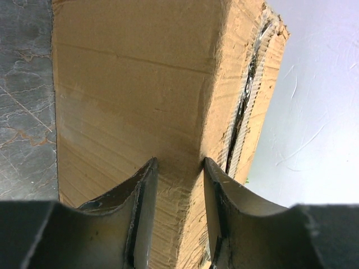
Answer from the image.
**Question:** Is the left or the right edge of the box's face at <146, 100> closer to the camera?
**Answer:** right

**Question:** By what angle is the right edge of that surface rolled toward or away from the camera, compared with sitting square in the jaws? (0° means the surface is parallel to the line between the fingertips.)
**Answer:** 34° toward

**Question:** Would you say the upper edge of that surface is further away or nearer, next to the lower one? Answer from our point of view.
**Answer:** nearer

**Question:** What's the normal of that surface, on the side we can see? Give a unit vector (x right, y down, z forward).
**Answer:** x=-0.58, y=0.22, z=-0.79

